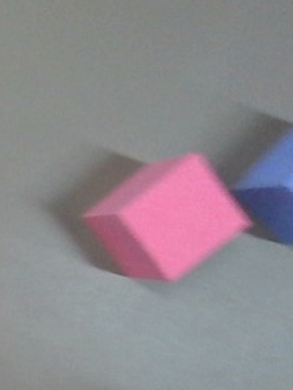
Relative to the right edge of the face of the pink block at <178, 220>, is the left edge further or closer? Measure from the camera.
closer

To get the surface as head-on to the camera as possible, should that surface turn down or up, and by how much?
0 degrees

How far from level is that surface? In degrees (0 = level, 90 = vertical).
0 degrees

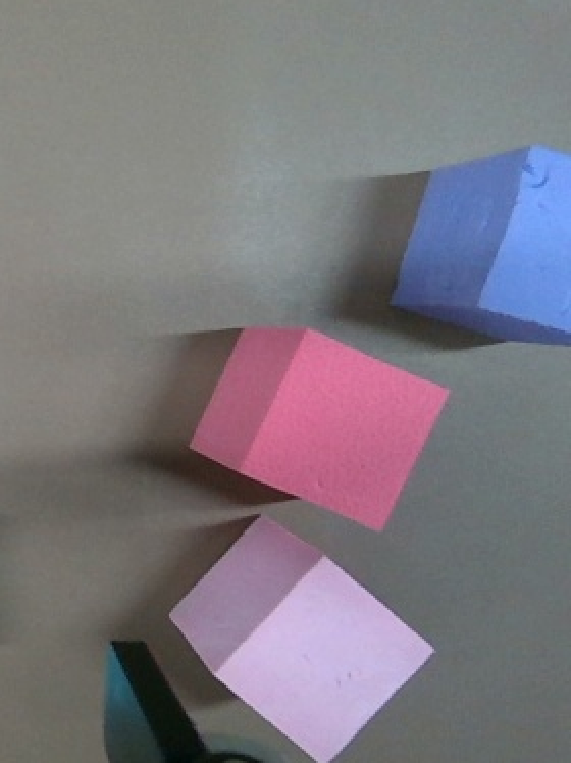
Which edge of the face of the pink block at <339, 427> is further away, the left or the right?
right

